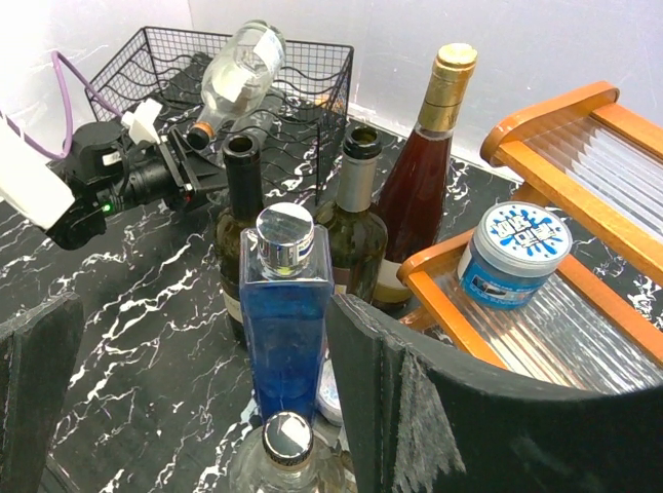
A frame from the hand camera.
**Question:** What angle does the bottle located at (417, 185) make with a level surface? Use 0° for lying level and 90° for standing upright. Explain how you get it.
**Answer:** Ends: lower (381, 310); upper (457, 43)
Axis, upper to lower (right, down, forward): (-0.09, 0.71, 0.70)
Up: (0.08, -0.61, -0.79)
Result: 82 deg

